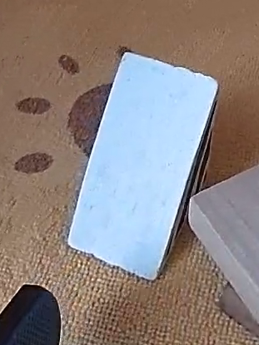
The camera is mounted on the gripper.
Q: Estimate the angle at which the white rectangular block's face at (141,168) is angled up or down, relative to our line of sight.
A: Down by 1 degree.
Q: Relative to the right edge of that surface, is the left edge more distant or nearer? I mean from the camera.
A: More distant.
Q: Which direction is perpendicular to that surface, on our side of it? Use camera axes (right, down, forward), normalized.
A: x=-0.35, y=0.02, z=-0.94
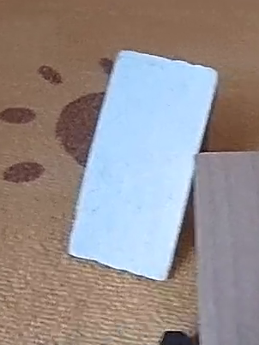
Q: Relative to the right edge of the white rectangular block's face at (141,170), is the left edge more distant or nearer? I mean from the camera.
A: More distant.
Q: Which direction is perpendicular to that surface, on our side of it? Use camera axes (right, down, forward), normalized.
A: x=-0.22, y=-0.06, z=-0.97
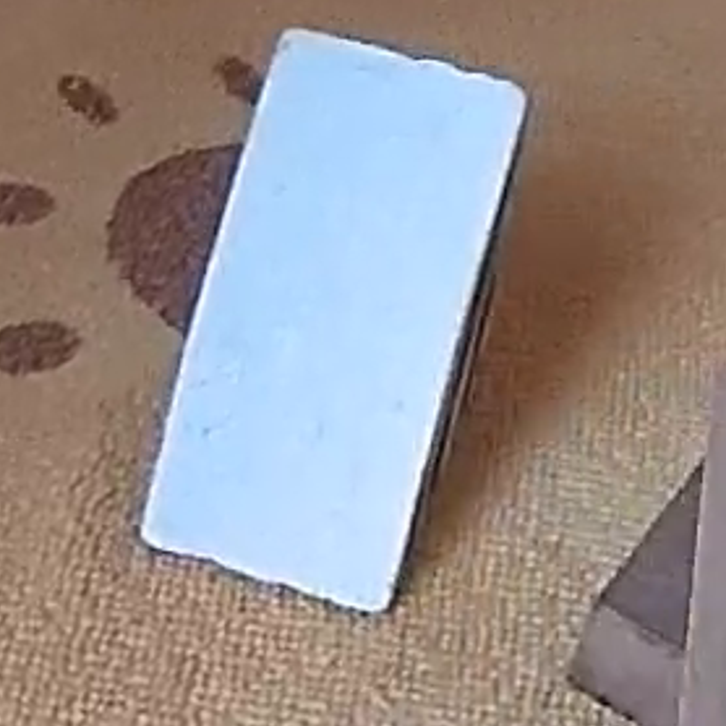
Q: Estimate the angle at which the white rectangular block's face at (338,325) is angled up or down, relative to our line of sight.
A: Up by 7 degrees.
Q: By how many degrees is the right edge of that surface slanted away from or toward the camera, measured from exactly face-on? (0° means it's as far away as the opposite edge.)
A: Toward by 11 degrees.
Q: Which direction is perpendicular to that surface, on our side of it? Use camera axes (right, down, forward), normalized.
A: x=-0.17, y=-0.09, z=-0.98
